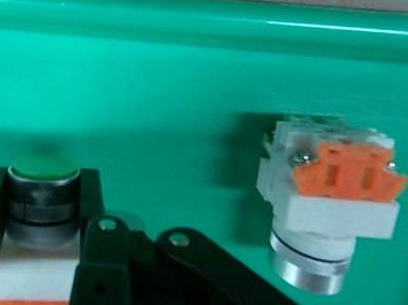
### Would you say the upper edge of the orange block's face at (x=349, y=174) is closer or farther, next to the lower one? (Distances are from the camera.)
Closer.

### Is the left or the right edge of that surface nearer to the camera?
The left edge.

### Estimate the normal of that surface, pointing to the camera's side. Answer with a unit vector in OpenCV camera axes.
x=0.23, y=0.36, z=-0.90

